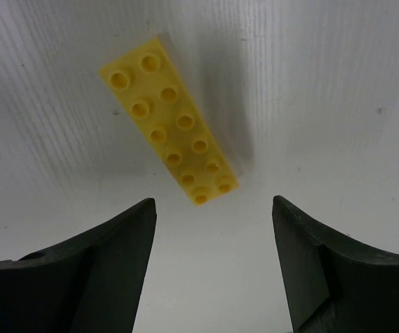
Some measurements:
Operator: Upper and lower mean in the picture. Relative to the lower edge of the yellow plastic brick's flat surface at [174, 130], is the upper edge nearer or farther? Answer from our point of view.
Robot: nearer
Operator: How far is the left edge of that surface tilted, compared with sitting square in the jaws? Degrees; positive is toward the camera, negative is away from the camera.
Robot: 8
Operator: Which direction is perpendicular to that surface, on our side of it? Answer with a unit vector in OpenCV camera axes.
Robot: x=0.06, y=0.49, z=-0.87
